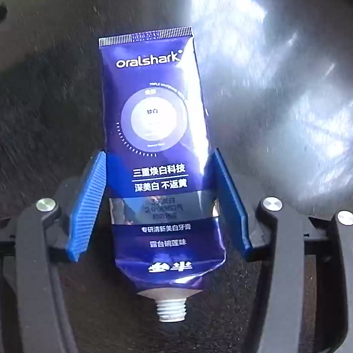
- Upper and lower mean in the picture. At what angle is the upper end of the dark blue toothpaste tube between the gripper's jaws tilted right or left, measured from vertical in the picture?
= 7° left
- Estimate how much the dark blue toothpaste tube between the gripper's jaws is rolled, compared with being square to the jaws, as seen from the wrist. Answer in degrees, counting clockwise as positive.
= -9
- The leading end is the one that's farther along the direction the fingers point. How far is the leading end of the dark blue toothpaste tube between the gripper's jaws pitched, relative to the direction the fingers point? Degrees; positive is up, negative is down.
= 54
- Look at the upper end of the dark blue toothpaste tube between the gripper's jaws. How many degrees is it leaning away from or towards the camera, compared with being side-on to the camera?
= 3° away
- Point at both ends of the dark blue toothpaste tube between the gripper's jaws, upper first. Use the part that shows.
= x=141, y=31 and x=177, y=321
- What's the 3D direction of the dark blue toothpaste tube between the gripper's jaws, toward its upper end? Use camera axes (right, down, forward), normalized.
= [-0.13, -0.99, 0.03]
